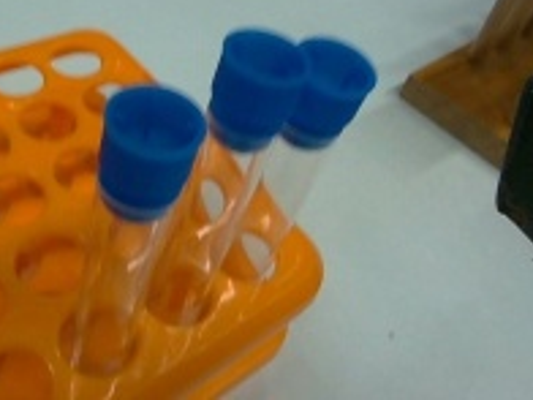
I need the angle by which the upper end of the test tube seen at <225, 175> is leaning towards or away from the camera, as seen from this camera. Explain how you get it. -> Ends: upper <278, 35>; lower <170, 323>
Axis, lower to upper (right, down, forward): [0.30, -0.63, -0.71]
Result: Towards by 49°
